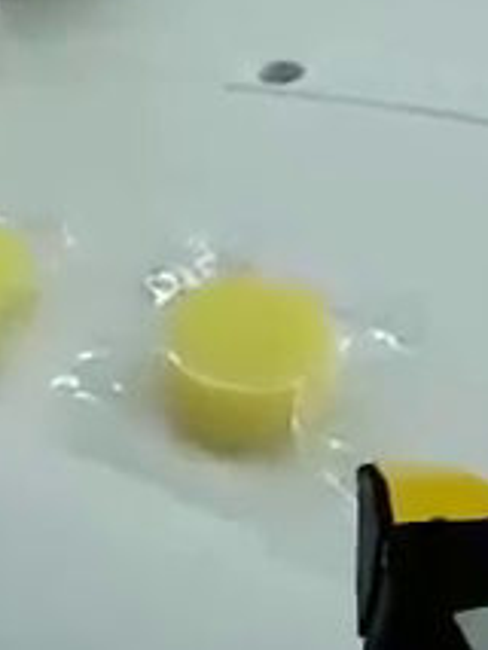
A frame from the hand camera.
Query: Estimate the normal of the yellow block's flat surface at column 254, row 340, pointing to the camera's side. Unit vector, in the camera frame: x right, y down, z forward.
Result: (-0.10, -0.62, -0.78)
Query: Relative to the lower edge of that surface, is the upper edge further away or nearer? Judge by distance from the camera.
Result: further away
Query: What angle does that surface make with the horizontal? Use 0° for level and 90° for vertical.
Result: 3°
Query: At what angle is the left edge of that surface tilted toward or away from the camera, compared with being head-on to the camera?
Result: away from the camera by 6°
